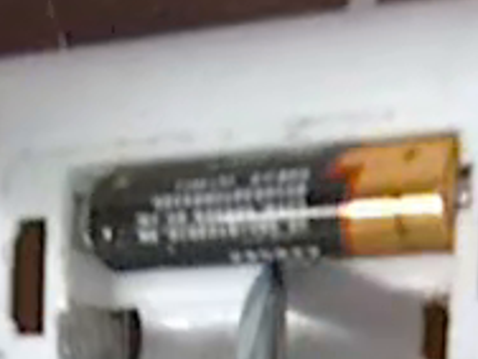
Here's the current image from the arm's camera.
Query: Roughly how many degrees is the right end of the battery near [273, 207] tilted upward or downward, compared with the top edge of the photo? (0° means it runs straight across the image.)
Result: Up by 5 degrees
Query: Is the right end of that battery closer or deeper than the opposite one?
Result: Closer
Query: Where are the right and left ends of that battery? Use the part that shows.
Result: [466, 190] and [81, 224]
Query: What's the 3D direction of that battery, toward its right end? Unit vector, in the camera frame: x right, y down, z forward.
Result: (0.87, -0.08, -0.49)
